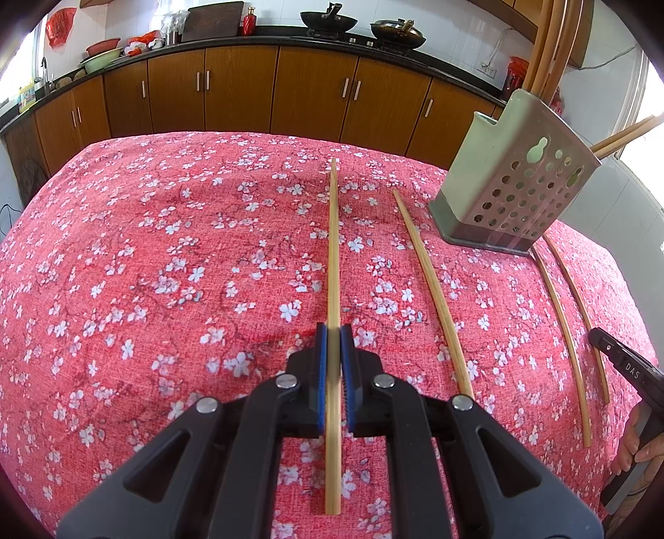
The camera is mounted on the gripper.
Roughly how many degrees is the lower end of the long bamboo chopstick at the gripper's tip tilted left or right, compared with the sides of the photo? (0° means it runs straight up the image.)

0 degrees

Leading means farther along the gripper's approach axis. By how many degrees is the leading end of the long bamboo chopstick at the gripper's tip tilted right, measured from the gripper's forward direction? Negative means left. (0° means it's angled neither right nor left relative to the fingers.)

1

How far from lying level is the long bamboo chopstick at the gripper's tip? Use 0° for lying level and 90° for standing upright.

0 degrees

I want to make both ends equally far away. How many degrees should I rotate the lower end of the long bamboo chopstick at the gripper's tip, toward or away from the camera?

turn it away from the camera by 40 degrees

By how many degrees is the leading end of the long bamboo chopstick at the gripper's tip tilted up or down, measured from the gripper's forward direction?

up by 36 degrees

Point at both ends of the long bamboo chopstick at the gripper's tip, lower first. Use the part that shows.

<332, 515> and <333, 158>

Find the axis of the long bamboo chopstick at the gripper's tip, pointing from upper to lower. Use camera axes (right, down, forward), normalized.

(-0.01, 0.78, -0.62)

